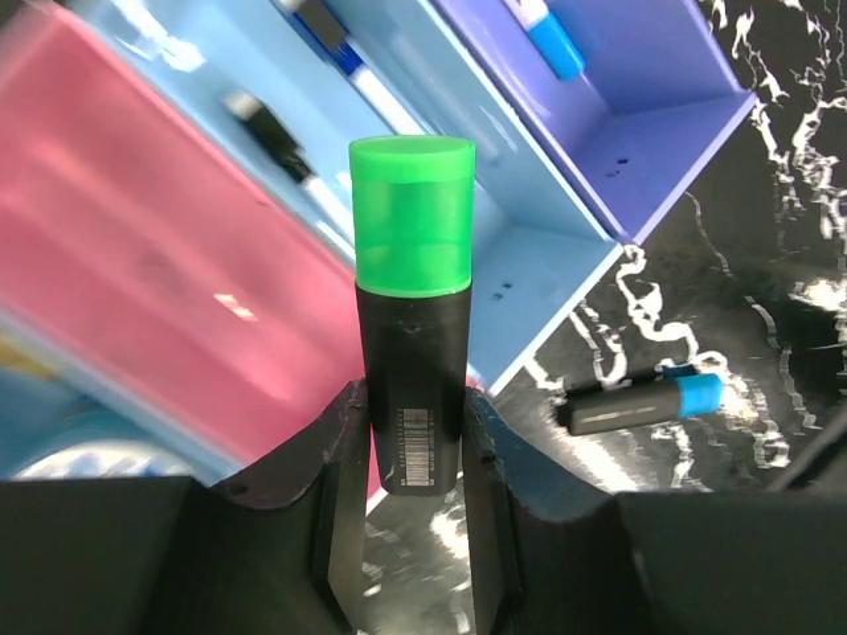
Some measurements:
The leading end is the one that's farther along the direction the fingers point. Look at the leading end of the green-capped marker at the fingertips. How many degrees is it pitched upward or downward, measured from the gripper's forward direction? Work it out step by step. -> Ends: upper (x=410, y=136); lower (x=417, y=494)
Axis, lower to upper (right, down, forward): x=-0.01, y=-0.85, z=-0.53
Fingers: x=0.01, y=-0.76, z=0.66
Result: Up by 73 deg.
